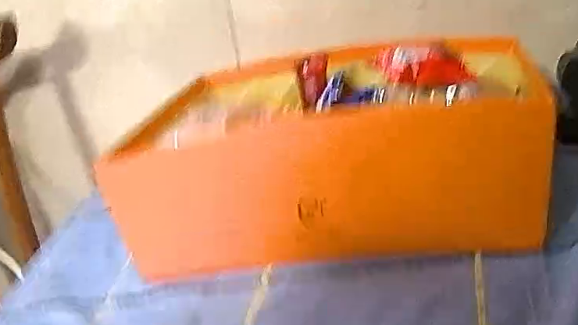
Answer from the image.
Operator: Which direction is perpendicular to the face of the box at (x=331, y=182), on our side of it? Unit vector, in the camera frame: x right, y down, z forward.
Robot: [-0.26, 0.43, -0.87]
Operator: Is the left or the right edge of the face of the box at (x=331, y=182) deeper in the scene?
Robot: Left.
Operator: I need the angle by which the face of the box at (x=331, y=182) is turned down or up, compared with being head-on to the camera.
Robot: 28° down.
